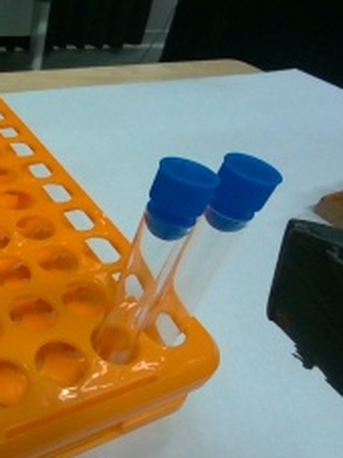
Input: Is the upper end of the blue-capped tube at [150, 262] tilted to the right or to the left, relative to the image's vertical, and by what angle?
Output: right by 23 degrees
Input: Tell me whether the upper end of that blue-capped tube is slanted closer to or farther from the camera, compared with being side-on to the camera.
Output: closer
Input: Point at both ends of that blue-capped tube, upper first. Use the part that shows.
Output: [192, 161] and [108, 361]
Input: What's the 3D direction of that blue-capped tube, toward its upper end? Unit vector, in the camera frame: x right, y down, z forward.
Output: (0.31, -0.76, -0.57)
